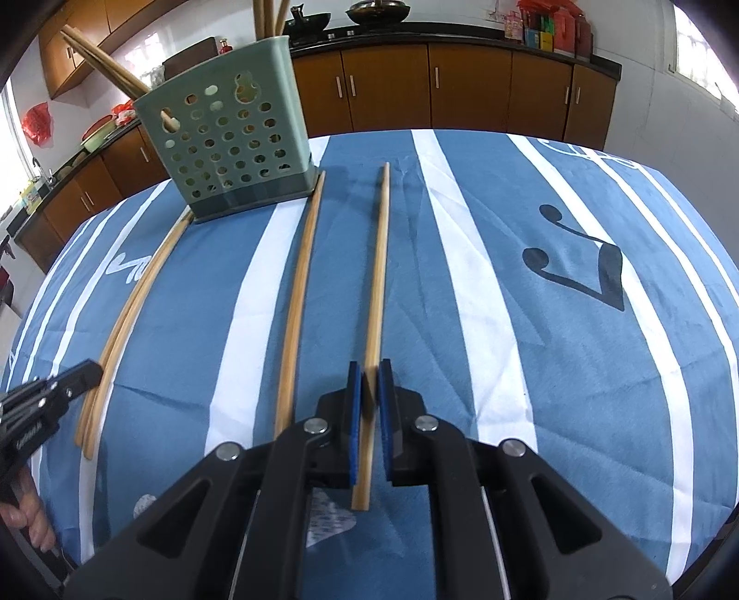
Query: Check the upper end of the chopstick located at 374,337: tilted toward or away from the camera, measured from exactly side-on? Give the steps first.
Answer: Ends: upper 387,162; lower 359,510
Axis, lower to upper (right, down, forward): [0.08, -0.81, 0.59]
Result: away from the camera
